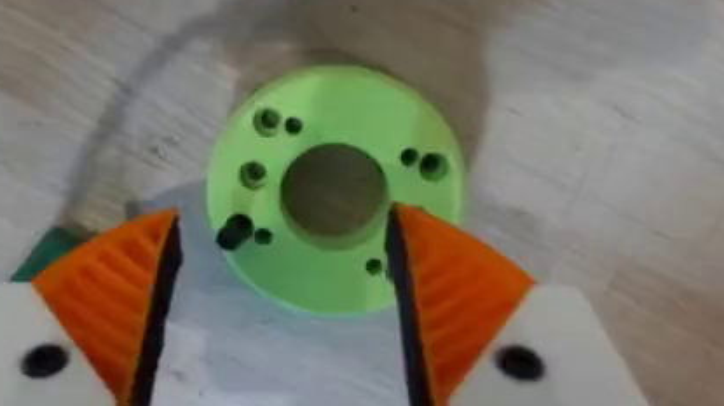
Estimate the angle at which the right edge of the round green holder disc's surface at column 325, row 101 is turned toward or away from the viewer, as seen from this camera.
2 deg away
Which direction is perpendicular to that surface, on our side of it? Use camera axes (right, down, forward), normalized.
(0.08, 0.22, -0.97)
